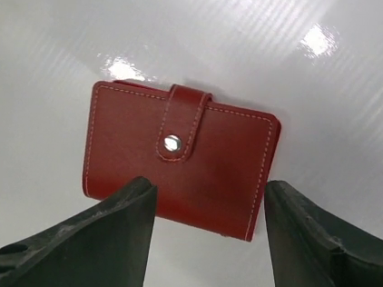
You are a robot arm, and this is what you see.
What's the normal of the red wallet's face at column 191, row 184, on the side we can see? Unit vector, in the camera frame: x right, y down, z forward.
x=-0.18, y=0.21, z=-0.96

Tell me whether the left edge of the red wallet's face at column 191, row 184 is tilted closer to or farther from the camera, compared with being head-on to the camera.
Farther

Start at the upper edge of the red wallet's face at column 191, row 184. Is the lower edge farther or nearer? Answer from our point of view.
Farther

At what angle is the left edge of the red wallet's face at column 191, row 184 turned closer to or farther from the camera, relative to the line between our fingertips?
7° farther

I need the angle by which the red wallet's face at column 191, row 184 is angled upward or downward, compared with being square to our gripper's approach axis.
37° up

